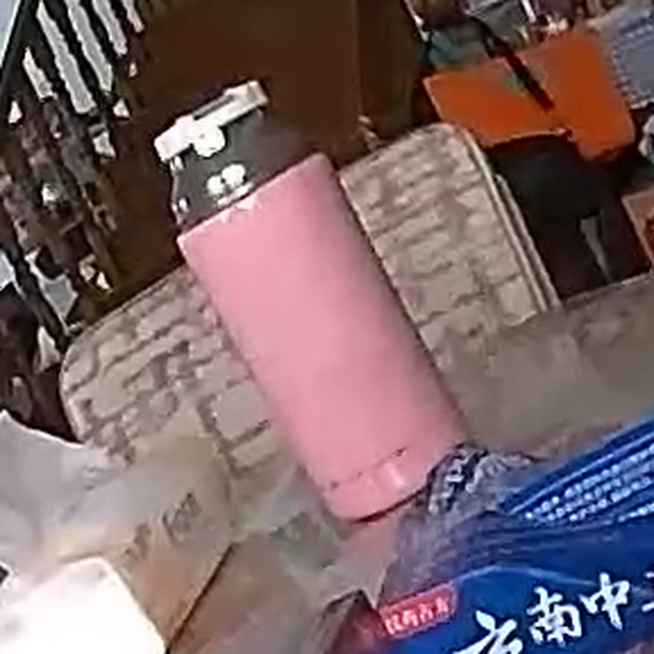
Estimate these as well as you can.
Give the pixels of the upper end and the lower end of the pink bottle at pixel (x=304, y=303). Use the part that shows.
(x=202, y=107) and (x=412, y=498)
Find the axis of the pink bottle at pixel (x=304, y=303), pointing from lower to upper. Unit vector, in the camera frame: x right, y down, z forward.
(-0.49, -0.87, -0.08)
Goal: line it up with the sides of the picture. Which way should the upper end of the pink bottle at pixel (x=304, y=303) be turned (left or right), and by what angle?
Turn it 28 degrees right
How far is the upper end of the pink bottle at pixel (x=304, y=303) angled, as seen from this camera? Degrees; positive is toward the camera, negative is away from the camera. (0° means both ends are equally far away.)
3
